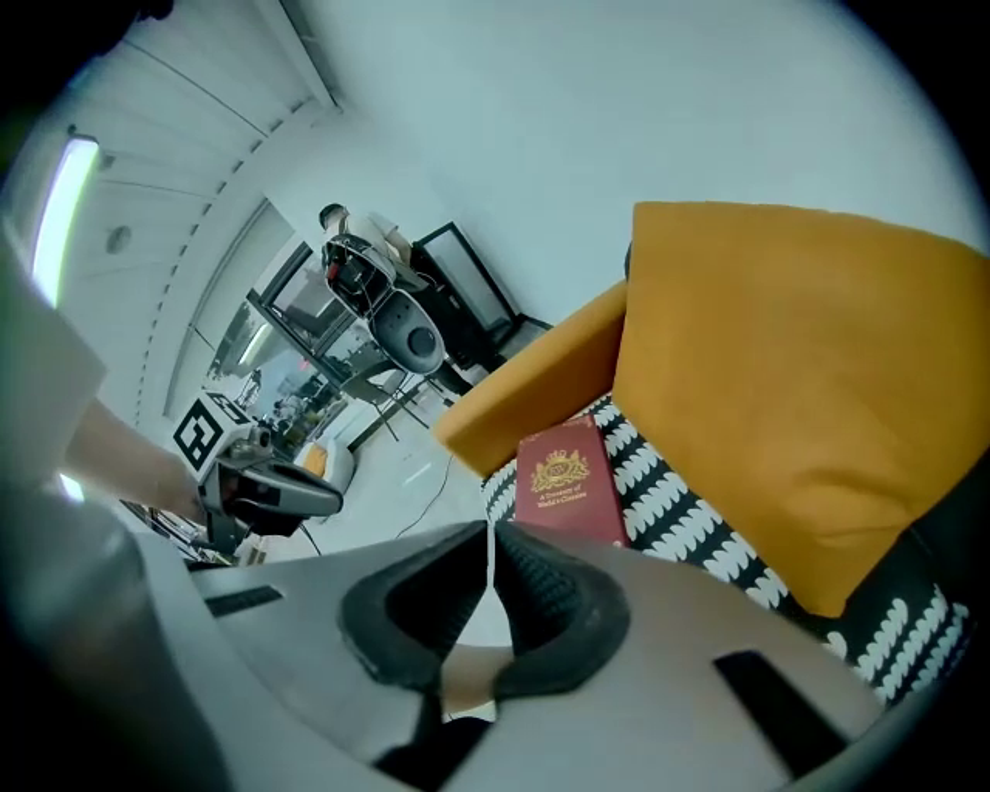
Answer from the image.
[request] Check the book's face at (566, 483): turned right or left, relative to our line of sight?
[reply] left
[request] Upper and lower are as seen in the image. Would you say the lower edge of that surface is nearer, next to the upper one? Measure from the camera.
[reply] yep
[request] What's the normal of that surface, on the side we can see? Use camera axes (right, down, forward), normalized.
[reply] [-0.57, -0.64, -0.51]
